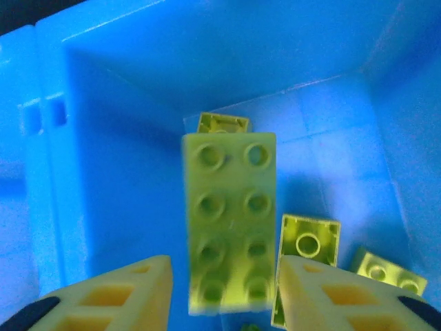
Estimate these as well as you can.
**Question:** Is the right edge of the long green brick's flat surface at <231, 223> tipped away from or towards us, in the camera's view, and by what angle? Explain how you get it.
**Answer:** Normal (right, down, forward): x=0.06, y=0.04, z=-1.00
Result: 6° away.

